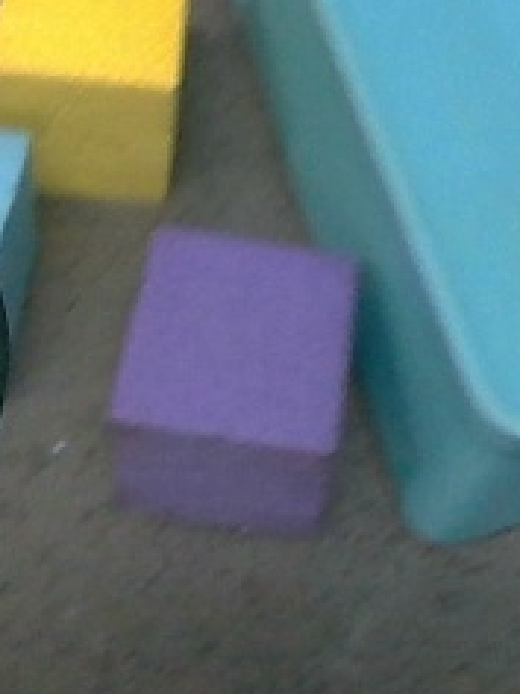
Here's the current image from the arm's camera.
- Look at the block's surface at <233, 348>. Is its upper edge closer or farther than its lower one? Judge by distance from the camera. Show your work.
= Normal (right, down, forward): (0.07, -0.47, -0.88)
Result: farther
